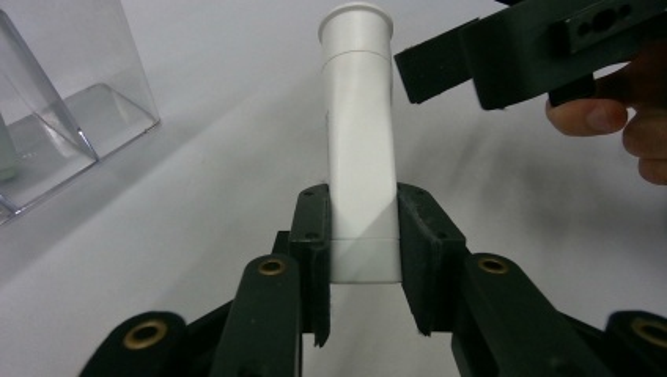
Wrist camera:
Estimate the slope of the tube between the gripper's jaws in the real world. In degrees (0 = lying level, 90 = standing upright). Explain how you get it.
Ends: lower x=366, y=283; upper x=355, y=2
Axis, upper to lower (right, down, forward): (0.01, 0.97, -0.25)
Up: (0.13, -0.60, -0.79)
Result: 22 degrees.
